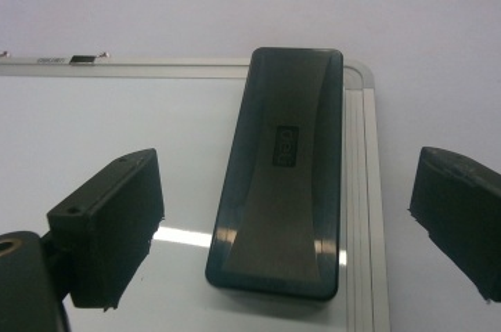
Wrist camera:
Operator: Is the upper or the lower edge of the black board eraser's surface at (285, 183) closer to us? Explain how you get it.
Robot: Normal (right, down, forward): [-0.12, -0.45, -0.88]
Result: The lower edge.
